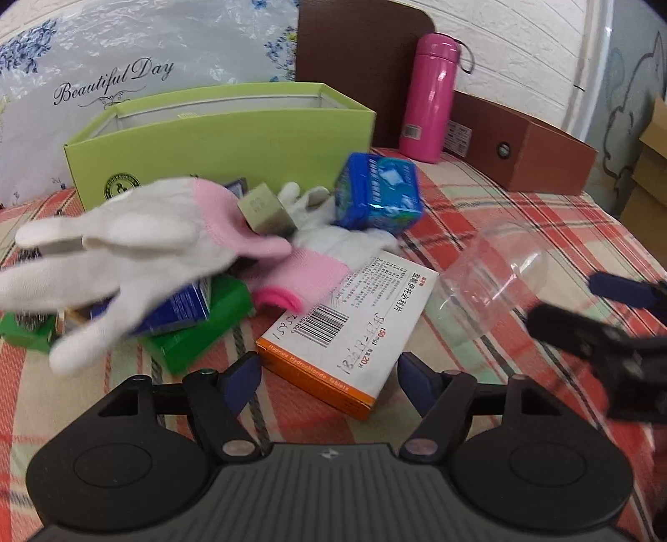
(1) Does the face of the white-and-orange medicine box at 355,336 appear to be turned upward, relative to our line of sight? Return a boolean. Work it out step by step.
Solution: Normal (right, down, forward): x=0.13, y=-0.73, z=-0.67
Result: true
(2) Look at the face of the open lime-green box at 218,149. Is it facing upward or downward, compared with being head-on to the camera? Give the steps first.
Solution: Normal (right, down, forward): x=0.32, y=0.69, z=-0.65
Result: down
